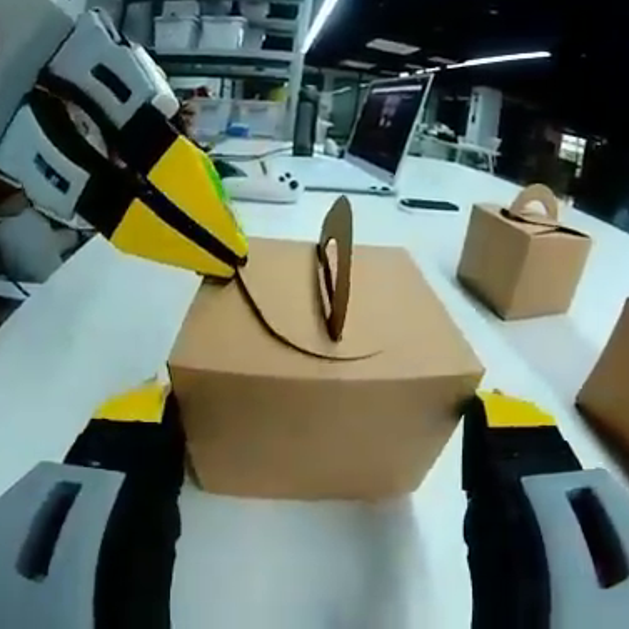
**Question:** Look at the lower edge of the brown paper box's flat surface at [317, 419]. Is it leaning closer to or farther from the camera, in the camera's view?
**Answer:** Farther.

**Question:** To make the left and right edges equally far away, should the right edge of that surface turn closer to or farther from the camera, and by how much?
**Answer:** Turn it 5 degrees closer to the camera.

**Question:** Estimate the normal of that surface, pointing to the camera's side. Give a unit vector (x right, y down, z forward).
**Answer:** (0.05, 0.59, -0.81)

